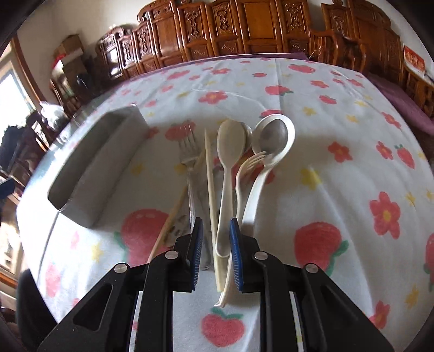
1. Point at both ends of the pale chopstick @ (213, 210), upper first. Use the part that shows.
(206, 128) and (220, 291)
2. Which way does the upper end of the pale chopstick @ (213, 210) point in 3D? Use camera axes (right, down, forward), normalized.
(-0.09, -0.77, 0.64)
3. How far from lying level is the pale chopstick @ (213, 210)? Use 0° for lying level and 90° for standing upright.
2°
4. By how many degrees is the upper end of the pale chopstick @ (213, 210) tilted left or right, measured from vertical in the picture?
5° left
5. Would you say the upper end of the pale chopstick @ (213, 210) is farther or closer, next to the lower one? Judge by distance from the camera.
farther
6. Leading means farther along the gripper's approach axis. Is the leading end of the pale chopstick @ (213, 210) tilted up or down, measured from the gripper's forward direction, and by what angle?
38° up
